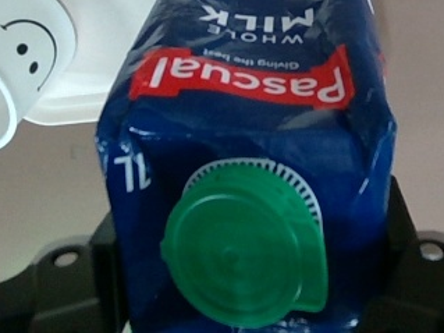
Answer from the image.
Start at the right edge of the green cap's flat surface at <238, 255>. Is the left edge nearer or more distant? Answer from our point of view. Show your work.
Normal (right, down, forward): [-0.18, 0.47, -0.86]
Result: more distant
